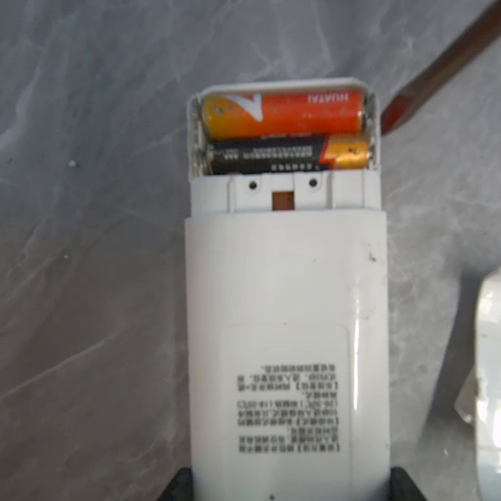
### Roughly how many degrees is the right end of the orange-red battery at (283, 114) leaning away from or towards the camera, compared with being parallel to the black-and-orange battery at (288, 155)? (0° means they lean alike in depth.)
1 degree towards.

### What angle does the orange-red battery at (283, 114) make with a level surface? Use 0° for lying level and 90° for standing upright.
5 degrees.

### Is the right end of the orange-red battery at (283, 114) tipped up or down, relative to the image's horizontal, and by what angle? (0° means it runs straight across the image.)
3 degrees up.

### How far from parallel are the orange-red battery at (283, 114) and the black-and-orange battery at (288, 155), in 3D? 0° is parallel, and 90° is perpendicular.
1 degree.

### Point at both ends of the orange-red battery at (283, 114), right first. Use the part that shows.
(363, 110) and (203, 118)

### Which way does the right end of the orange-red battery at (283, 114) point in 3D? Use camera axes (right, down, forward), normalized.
(0.98, -0.03, -0.19)

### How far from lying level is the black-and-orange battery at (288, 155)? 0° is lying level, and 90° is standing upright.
6 degrees.

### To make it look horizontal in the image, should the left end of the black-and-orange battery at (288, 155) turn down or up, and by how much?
Turn it 2 degrees up.

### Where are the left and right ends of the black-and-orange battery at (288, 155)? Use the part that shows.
(207, 157) and (370, 152)

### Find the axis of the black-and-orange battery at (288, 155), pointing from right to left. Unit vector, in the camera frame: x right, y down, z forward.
(-0.98, 0.03, 0.18)

